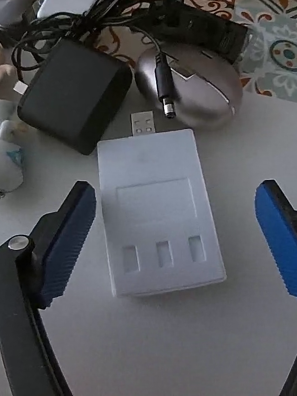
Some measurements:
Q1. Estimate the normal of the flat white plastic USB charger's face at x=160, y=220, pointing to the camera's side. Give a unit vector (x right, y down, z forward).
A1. [-0.08, -0.27, -0.96]

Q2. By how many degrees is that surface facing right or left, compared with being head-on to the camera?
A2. 3° left

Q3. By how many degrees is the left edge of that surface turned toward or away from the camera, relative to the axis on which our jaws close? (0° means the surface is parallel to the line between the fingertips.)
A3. 0°

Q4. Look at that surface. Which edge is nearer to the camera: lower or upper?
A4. the lower edge

